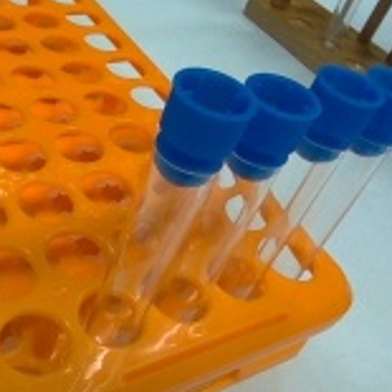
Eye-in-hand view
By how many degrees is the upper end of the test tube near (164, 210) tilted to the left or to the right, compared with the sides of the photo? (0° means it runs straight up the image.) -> 24° right
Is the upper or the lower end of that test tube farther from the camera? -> lower
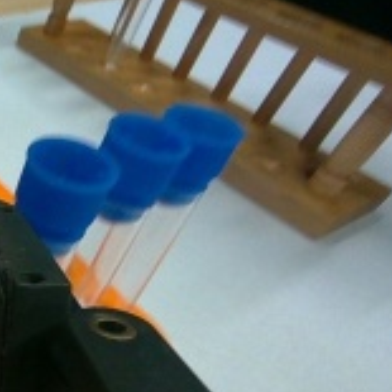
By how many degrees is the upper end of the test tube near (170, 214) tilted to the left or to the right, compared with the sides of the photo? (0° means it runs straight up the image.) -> 32° right
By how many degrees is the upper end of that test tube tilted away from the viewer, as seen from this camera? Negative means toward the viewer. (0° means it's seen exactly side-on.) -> -34
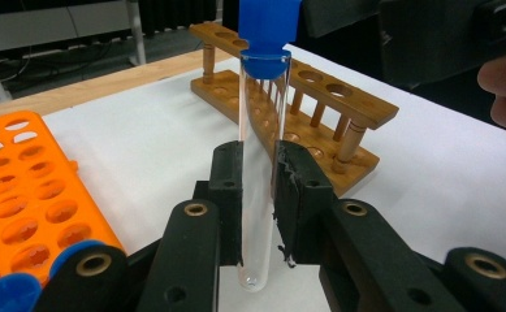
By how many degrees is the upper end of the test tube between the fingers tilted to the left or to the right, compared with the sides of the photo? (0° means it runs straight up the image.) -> 2° right
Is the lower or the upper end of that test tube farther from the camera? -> lower
